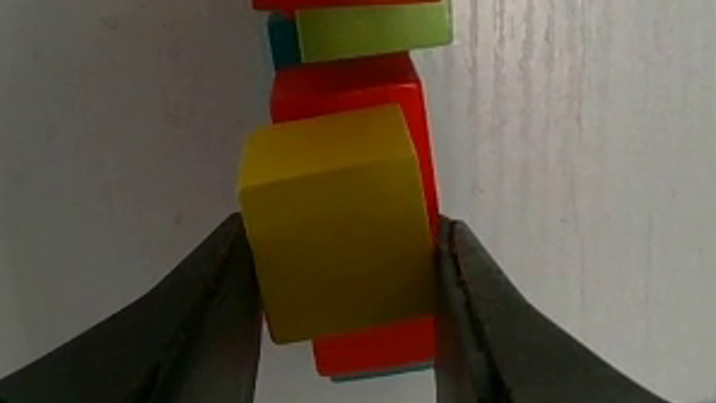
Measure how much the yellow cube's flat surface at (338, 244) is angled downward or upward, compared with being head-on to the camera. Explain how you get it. Normal (right, down, forward): (0.02, 0.37, -0.93)
Result: down by 24°
